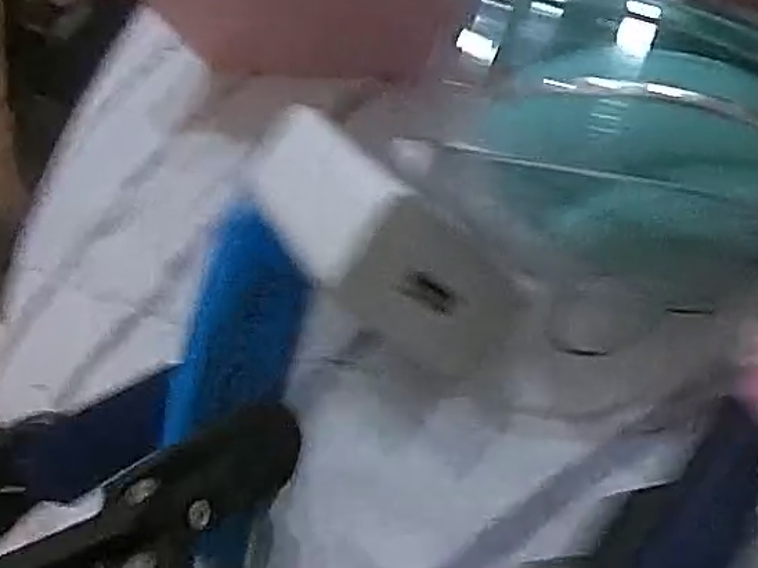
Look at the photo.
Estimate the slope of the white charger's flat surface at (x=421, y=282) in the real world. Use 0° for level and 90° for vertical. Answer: 85 deg
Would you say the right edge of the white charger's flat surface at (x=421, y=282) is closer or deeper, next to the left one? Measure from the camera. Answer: deeper
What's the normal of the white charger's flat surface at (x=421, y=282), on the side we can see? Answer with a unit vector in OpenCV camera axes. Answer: x=0.38, y=0.41, z=-0.83
